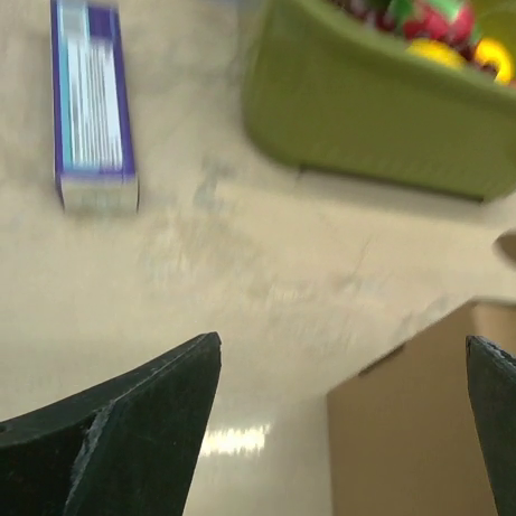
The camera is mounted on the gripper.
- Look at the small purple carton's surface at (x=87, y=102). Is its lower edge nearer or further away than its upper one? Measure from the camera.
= nearer
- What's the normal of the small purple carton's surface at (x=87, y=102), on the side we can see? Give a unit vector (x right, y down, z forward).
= [0.23, -0.46, -0.85]
